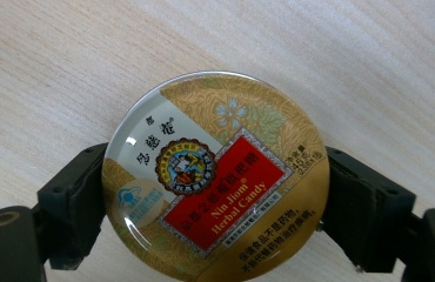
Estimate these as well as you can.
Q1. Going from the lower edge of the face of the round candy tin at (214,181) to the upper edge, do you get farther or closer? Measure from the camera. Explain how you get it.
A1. Normal (right, down, forward): x=0.11, y=0.23, z=-0.97
Result: closer

